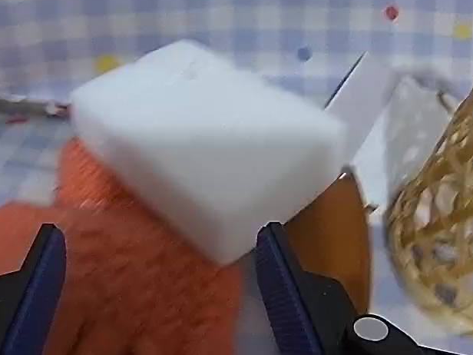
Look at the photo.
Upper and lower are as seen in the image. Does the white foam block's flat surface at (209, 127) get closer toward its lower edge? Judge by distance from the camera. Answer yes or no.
Yes
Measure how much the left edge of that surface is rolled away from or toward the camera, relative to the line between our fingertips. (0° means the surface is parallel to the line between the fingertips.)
Away by 8 deg
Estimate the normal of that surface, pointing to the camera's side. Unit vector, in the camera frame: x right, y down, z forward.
[-0.02, -0.71, -0.70]
